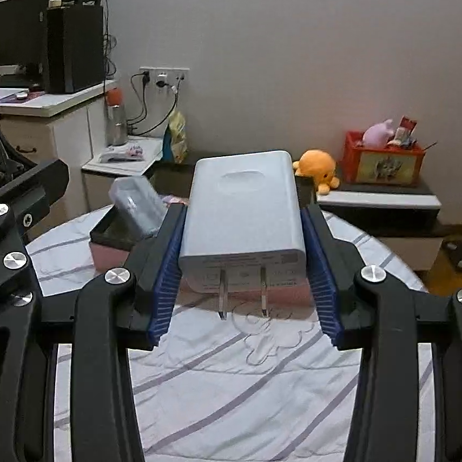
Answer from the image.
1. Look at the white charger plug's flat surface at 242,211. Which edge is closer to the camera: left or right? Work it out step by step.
Normal (right, down, forward): (-0.15, -0.62, -0.77)
Result: the right edge
